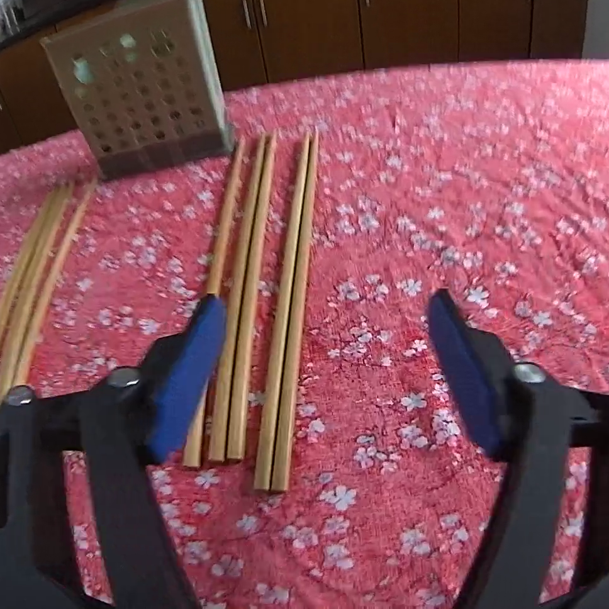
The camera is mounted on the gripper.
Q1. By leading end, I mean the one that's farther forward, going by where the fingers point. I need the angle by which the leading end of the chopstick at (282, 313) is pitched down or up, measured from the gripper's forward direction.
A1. up by 25°

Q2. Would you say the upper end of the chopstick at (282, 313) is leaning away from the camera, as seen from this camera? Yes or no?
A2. yes

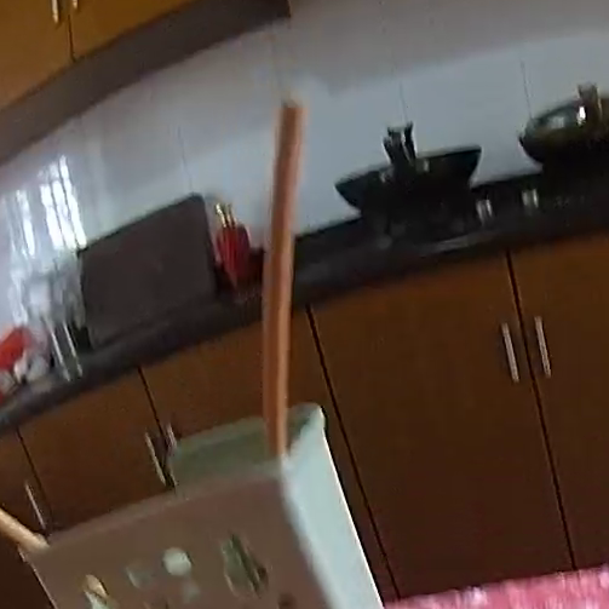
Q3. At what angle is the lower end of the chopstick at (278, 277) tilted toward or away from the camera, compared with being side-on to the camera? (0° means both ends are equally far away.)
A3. away from the camera by 26°

